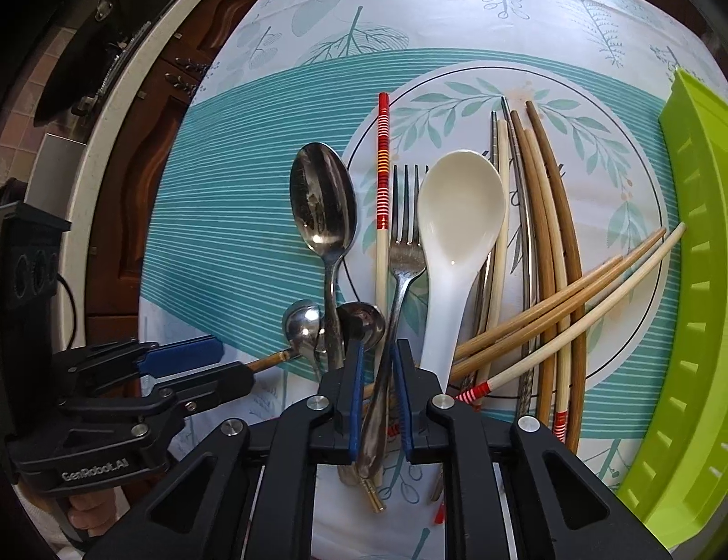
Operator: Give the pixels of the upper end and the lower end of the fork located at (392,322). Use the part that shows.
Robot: (414,164) and (366,478)
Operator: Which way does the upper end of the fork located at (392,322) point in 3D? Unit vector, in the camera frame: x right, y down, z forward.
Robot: [0.16, -0.97, 0.17]
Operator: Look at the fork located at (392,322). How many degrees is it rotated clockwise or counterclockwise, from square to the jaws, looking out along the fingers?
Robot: 10 deg clockwise
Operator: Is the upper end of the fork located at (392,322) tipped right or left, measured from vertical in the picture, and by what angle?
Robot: 9 deg right
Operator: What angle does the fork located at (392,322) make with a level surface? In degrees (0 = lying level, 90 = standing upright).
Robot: 10 deg
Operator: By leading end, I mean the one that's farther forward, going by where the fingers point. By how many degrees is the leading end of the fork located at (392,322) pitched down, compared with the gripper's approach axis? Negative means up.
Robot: -65
